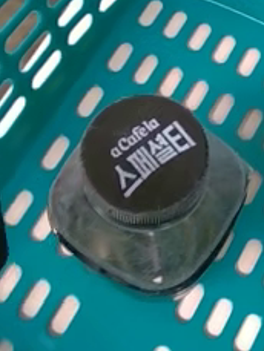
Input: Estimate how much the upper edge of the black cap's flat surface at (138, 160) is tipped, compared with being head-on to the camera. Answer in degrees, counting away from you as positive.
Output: 17
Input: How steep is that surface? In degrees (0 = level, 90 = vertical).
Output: 1 deg
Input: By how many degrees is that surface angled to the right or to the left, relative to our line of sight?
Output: To the left by 1 deg
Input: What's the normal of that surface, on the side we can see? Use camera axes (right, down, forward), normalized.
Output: (-0.03, -0.27, -0.96)
